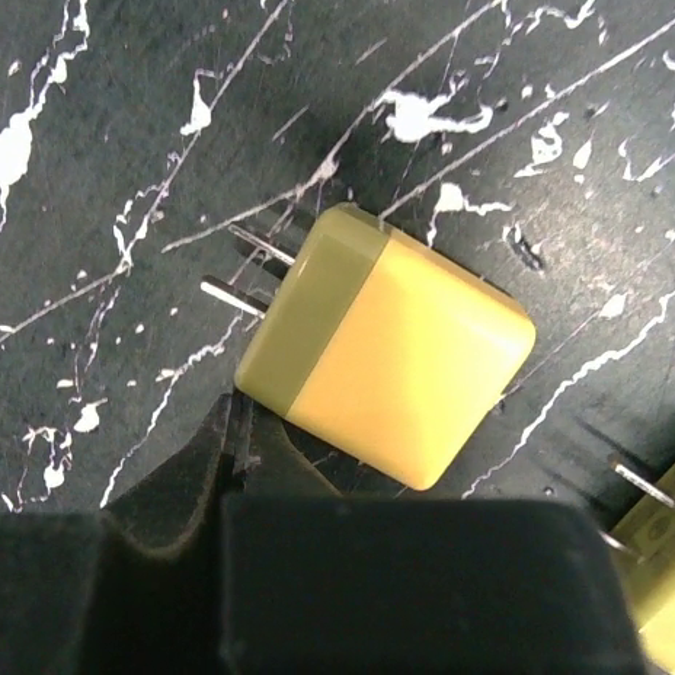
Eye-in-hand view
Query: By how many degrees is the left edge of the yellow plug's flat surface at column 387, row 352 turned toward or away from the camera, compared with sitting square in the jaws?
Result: away from the camera by 13 degrees
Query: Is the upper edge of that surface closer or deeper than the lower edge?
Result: closer
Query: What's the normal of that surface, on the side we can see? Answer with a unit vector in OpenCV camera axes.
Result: [-0.12, 0.26, -0.96]
